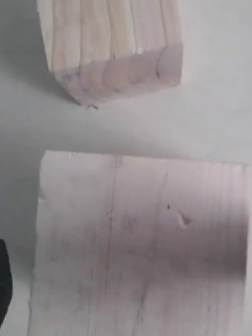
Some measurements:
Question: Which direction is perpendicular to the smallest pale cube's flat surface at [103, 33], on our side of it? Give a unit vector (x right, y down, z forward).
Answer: [-0.10, -0.04, -0.99]

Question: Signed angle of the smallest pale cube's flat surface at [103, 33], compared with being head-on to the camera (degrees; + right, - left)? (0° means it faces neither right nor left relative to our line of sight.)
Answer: -10

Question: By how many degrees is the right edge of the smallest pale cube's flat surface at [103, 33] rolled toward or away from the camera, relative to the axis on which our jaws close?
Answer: Toward the camera by 5 degrees.

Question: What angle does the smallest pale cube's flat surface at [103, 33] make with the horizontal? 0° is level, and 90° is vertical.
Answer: 2 degrees.

